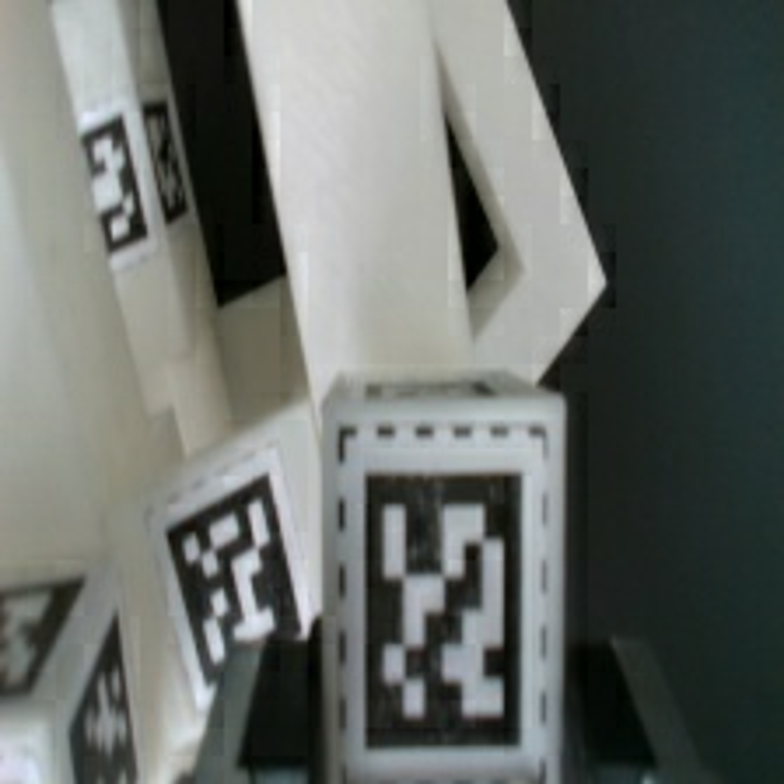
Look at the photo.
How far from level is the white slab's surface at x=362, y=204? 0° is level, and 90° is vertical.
1°

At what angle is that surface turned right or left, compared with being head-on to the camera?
right by 4°

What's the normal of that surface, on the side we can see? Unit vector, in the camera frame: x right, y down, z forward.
[0.12, 0.27, -0.96]

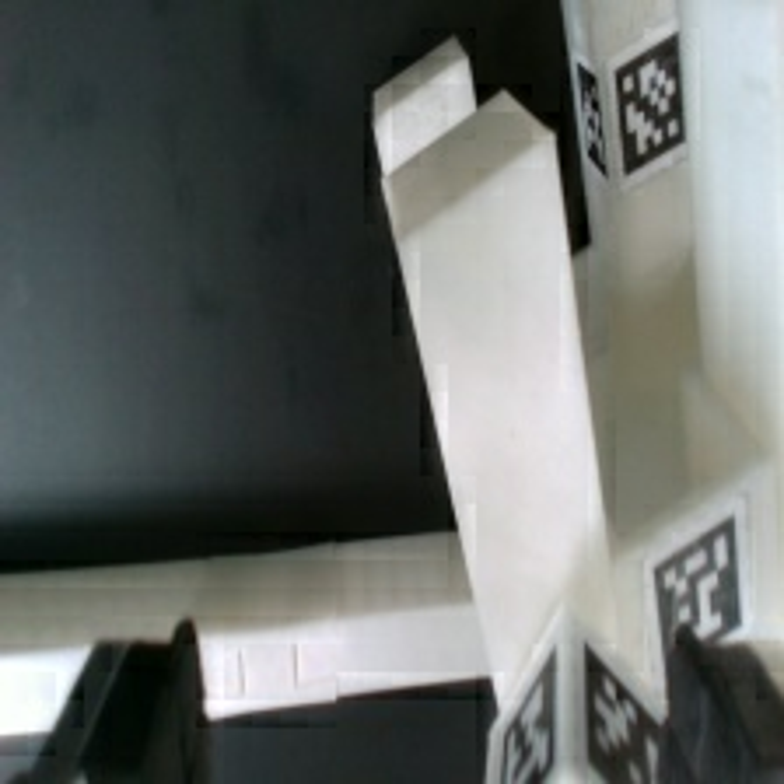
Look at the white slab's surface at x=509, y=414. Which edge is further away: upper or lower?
the lower edge

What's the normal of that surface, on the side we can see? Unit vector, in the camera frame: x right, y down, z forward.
[0.10, 0.41, -0.91]

